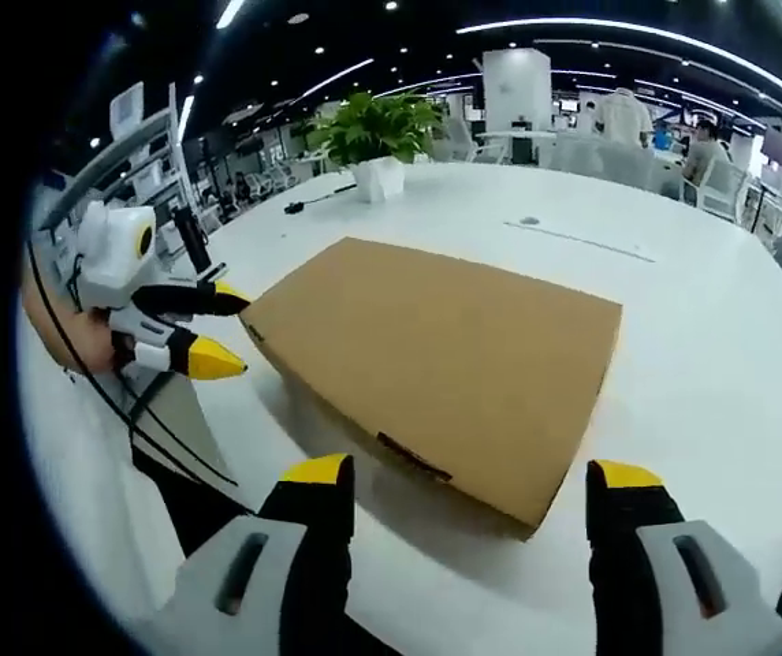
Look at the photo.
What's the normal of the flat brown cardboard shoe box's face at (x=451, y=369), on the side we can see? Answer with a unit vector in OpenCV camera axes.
[-0.27, -0.73, -0.63]
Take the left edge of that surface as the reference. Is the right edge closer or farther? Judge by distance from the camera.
Closer.
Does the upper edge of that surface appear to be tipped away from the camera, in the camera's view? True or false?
True.
